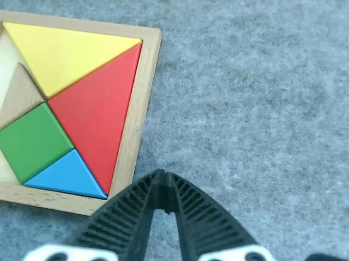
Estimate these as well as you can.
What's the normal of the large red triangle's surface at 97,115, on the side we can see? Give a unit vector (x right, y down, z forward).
[-0.03, -0.24, -0.97]
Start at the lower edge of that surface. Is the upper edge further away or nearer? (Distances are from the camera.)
Further away.
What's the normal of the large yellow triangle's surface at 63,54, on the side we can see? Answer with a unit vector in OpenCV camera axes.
[-0.04, -0.27, -0.96]
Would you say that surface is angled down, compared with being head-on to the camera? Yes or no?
No.
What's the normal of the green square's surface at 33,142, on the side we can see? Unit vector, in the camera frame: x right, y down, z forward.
[-0.05, -0.24, -0.97]
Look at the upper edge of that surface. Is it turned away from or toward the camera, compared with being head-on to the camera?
Away.
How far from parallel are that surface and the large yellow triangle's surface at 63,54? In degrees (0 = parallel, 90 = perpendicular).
2 degrees.
